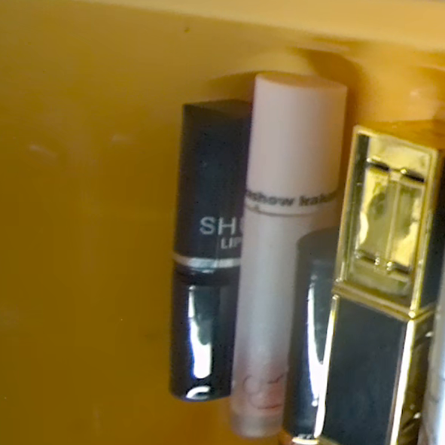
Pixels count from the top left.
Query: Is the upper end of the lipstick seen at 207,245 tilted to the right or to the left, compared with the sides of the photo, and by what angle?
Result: To the right by 3°
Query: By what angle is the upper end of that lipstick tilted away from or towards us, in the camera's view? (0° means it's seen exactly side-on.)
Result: Towards us by 23°
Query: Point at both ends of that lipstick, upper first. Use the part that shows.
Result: 214,98 and 199,402
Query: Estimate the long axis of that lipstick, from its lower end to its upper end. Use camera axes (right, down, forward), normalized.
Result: [0.00, -0.94, -0.35]
